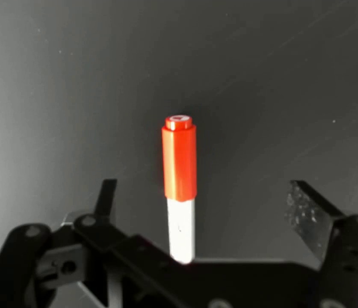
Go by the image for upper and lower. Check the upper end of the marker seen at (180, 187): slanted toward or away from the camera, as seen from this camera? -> Toward
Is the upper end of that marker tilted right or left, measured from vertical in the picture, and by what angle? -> Left by 2°
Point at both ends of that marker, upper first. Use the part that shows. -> (178, 115) and (182, 263)
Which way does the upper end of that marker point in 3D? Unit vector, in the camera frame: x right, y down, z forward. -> [-0.03, -0.92, -0.40]
